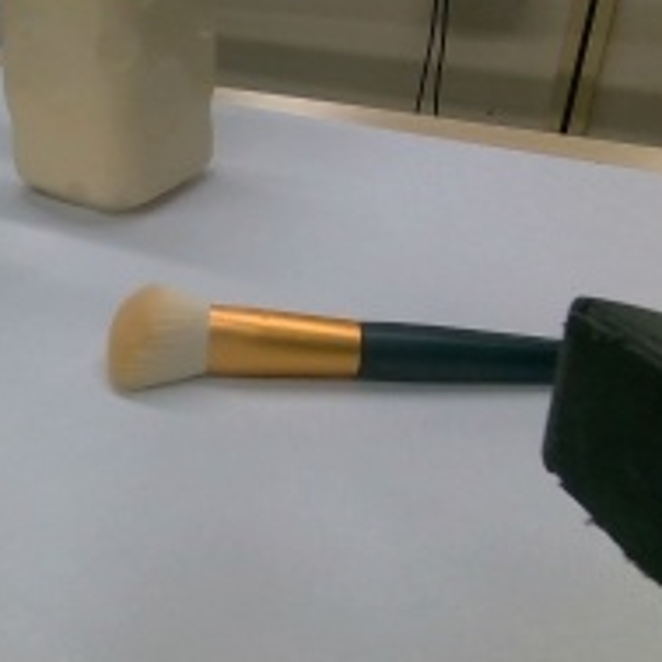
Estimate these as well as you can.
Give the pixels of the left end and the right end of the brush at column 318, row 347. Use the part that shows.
column 110, row 333 and column 558, row 363
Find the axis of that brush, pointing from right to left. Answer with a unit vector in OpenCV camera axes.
(-0.97, -0.05, -0.22)
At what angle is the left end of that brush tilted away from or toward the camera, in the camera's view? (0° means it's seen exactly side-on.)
Toward the camera by 13 deg.
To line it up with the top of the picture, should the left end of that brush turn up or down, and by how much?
Turn it down by 4 deg.
